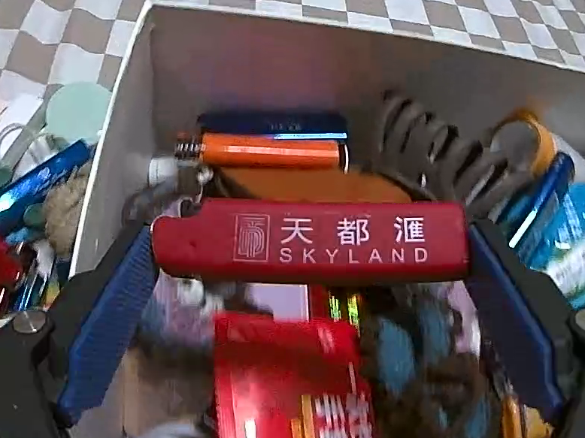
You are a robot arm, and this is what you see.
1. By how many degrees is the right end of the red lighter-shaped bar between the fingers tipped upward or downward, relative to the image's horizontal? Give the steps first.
Ends: right (467, 241); left (151, 237)
Result: 1 degree downward.
